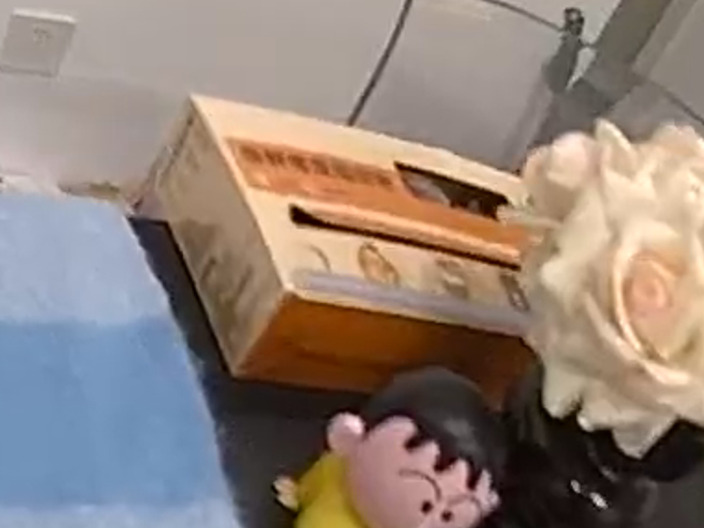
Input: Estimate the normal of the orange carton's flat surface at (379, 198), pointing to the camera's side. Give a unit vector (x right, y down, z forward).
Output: [0.50, -0.66, -0.56]
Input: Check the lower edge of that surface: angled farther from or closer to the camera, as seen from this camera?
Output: closer
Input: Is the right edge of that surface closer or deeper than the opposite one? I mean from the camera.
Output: deeper
